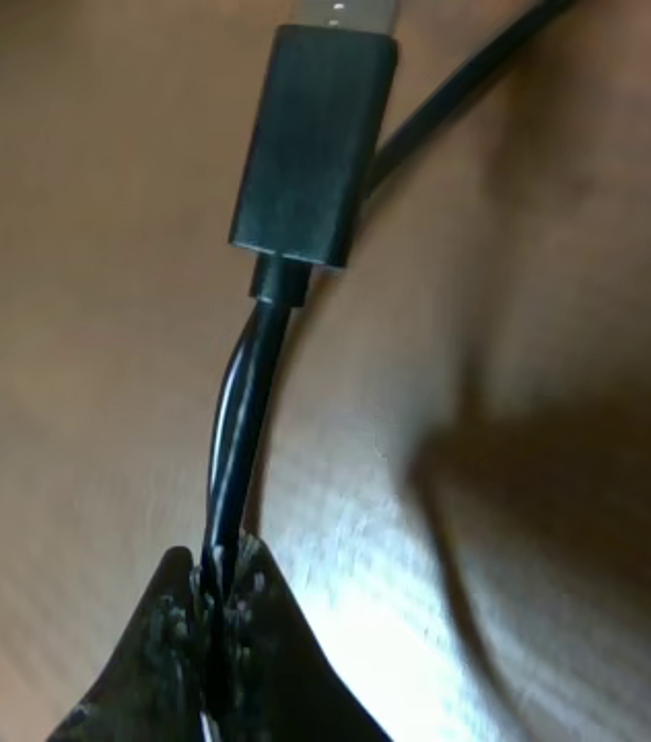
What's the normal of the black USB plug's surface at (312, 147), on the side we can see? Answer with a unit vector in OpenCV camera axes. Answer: [-0.06, 0.13, -0.99]
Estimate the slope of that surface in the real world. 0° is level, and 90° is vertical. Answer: 21 deg
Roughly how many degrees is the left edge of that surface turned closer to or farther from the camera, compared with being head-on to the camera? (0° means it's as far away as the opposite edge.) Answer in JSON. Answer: {"direction": "farther", "degrees": 5}
